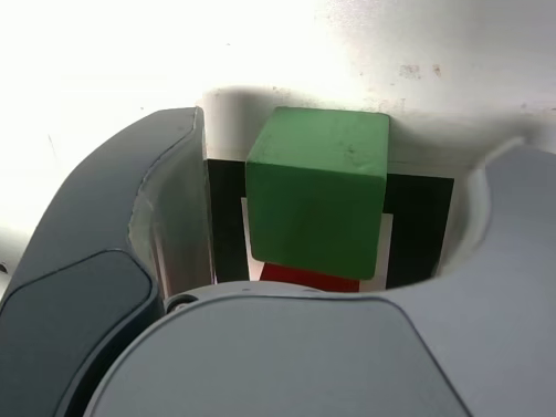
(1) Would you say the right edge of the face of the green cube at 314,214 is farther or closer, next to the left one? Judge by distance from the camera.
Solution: closer
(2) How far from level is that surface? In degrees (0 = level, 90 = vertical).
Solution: 6 degrees
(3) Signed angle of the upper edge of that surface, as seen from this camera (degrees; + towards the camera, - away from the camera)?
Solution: 33
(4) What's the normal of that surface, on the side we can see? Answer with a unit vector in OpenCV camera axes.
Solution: (-0.19, 0.53, -0.83)
